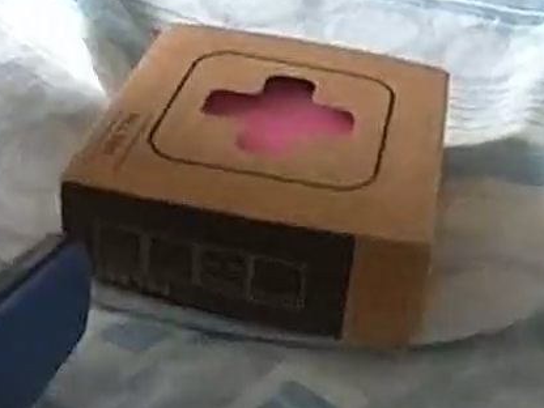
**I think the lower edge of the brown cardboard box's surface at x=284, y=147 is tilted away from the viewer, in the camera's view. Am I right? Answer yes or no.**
no

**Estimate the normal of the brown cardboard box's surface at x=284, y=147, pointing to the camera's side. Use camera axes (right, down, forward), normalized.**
x=0.05, y=-0.78, z=-0.62

